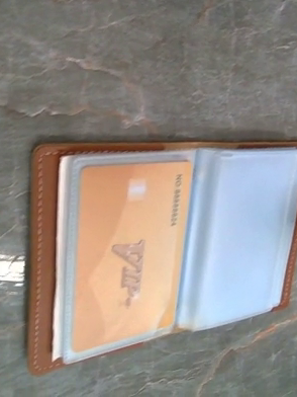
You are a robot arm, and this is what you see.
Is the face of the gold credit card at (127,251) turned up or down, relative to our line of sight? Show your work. Normal (right, down, forward): (0.49, 0.32, -0.81)
Result: down
